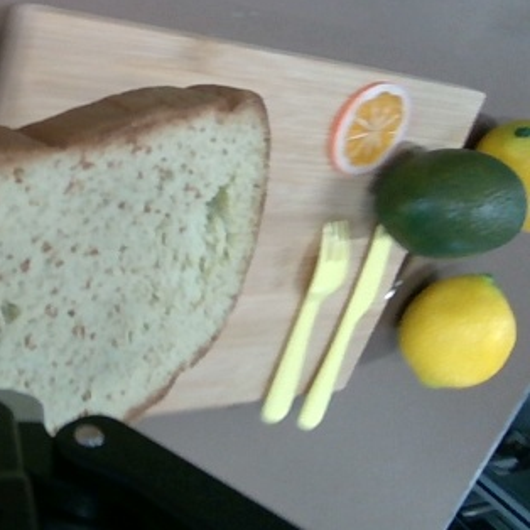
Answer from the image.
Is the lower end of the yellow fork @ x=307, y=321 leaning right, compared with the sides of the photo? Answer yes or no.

no

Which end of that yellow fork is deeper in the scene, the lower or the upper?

lower

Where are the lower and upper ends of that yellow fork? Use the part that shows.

x=267, y=422 and x=347, y=222

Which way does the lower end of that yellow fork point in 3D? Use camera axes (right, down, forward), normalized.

[-0.30, 0.83, 0.47]

